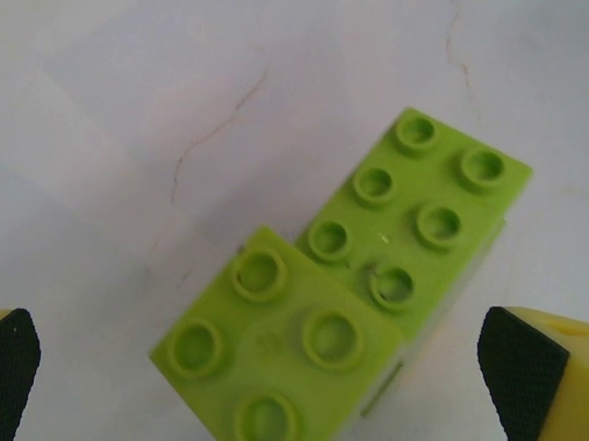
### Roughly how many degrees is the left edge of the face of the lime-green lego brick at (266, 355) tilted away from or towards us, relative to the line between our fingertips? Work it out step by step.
Normal (right, down, forward): (-0.13, -0.32, -0.94)
Line between the fingertips: (1.00, -0.02, 0.08)
Result: 11° away from us.

